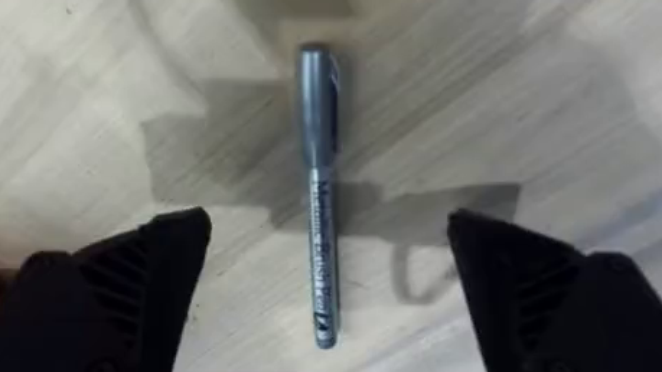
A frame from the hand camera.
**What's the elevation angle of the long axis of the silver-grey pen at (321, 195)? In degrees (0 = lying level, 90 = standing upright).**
1°

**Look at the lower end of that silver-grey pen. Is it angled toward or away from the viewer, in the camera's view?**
Away from the viewer

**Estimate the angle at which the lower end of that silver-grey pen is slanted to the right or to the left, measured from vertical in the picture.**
2° to the right

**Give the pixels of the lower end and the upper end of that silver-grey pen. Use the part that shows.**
(326, 348) and (316, 43)

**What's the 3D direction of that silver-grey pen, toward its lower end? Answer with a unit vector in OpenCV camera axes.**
(0.02, 0.88, 0.48)

